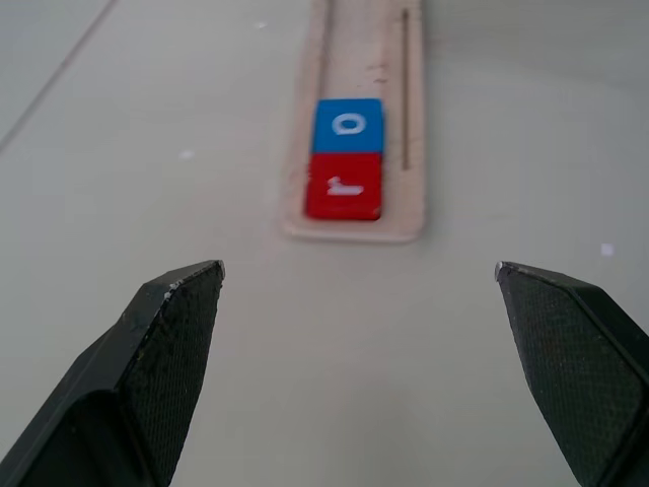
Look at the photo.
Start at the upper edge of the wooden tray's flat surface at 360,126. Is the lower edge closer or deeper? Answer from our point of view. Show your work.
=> Normal (right, down, forward): (-0.10, -0.44, -0.89)
Result: Closer
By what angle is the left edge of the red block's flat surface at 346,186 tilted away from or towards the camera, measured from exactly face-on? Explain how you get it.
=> Normal (right, down, forward): (-0.12, -0.42, -0.90)
Result: Away from the camera by 5 deg
